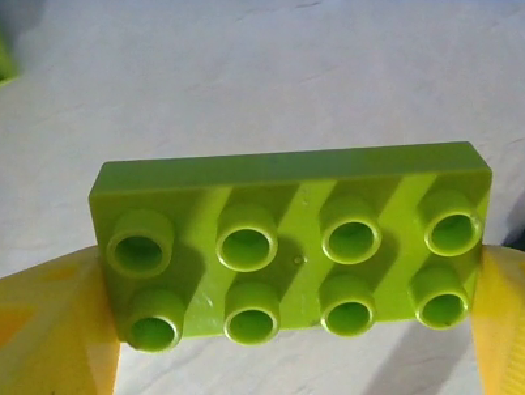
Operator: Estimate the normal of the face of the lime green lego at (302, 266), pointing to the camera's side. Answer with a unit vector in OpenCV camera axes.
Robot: (0.03, 0.51, -0.86)
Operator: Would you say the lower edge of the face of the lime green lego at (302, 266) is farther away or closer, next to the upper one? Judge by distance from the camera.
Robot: Farther away.
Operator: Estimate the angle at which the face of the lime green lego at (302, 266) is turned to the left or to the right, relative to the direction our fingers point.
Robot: 5° right.
